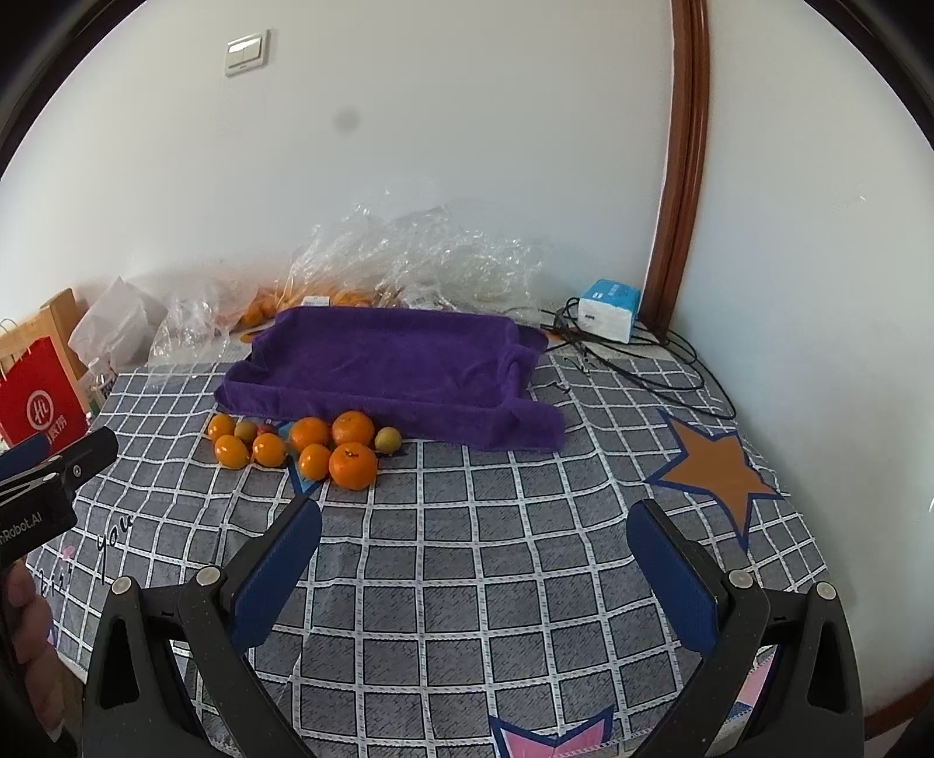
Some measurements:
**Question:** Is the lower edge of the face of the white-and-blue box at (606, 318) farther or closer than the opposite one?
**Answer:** Farther.

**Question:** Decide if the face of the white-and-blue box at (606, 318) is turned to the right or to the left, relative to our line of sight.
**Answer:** Left.

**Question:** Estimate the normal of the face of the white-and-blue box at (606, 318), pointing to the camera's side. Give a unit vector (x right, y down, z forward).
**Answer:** (-0.51, 0.42, -0.75)

